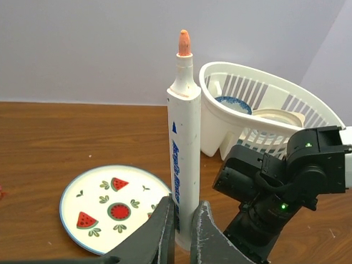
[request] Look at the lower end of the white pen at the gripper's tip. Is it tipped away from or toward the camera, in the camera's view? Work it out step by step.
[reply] Ends: lower (x=187, y=249); upper (x=183, y=29)
Axis, upper to lower (right, down, forward): x=0.03, y=0.88, z=0.47
Result: away
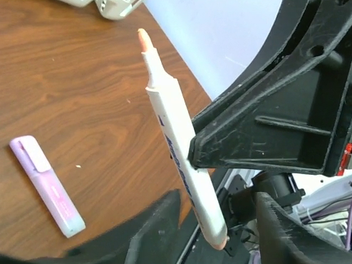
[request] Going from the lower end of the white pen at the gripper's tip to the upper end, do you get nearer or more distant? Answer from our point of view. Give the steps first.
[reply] Ends: upper (x=140, y=29); lower (x=221, y=249)
Axis, lower to upper (right, down, forward): x=-0.31, y=-0.87, z=-0.38
Result: nearer
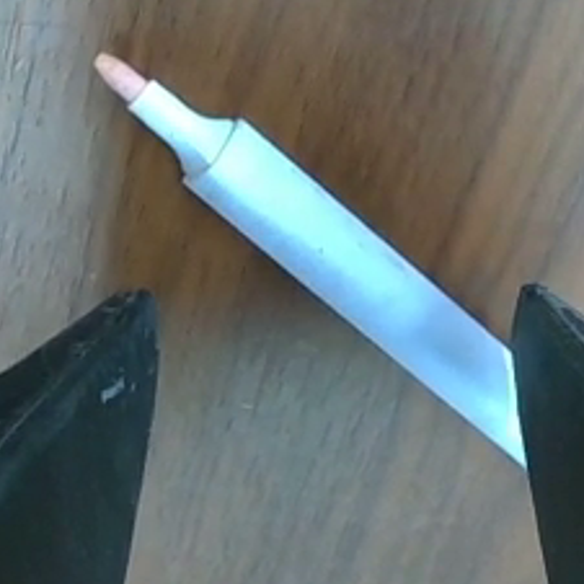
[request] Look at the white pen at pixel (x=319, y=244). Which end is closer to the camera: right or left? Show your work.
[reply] Ends: right (x=546, y=429); left (x=94, y=60)
Axis, left to right (right, down, forward): x=0.75, y=0.59, z=0.30
Result: left
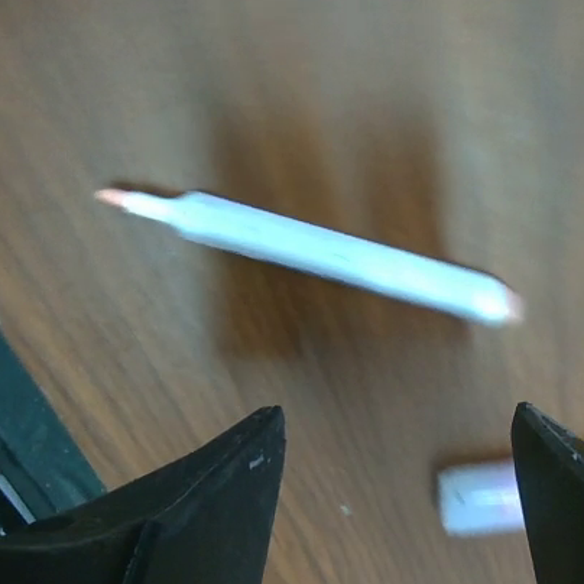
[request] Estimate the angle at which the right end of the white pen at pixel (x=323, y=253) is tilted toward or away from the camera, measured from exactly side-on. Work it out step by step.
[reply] Ends: right (x=524, y=310); left (x=97, y=189)
Axis, left to right (right, down, forward): x=0.97, y=0.25, z=0.01
Result: 3° away
